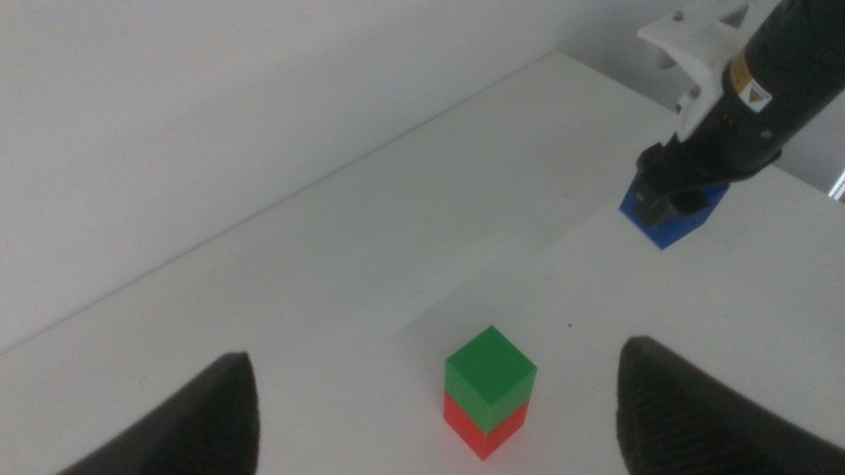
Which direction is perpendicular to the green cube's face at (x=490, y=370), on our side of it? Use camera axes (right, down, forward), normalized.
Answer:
(-0.09, -0.54, -0.83)
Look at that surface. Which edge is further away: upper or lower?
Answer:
upper
